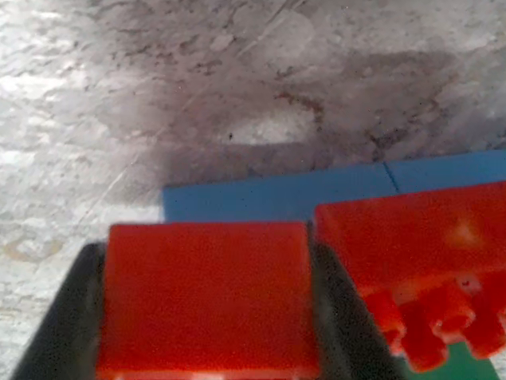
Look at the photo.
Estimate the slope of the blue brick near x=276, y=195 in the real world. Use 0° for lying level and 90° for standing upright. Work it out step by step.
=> Ends: right x=393, y=177; left x=162, y=212
Axis, left to right (right, down, forward): [0.95, -0.14, 0.27]
Up: [0.24, 0.81, -0.54]
Result: 1 degree
